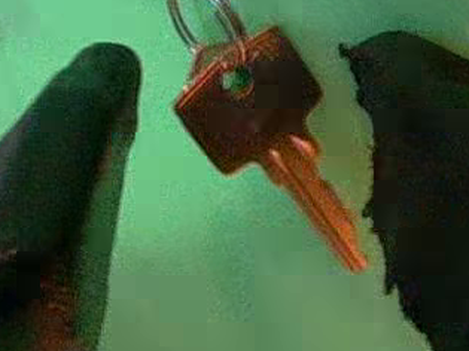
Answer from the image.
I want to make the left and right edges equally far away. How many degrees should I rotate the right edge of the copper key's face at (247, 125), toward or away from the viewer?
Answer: 0 degrees.
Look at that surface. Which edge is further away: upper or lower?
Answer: Lower.
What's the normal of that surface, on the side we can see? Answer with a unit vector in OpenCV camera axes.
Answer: (-0.02, 0.49, -0.87)
